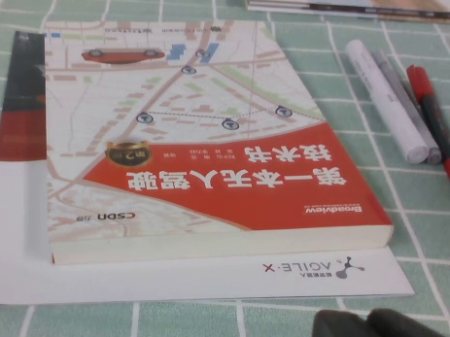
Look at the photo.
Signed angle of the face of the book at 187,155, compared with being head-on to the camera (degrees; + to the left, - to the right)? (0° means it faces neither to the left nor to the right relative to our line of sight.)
-2

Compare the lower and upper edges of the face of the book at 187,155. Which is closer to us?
The lower edge.

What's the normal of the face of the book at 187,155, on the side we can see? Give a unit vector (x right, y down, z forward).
(0.06, -0.82, -0.56)

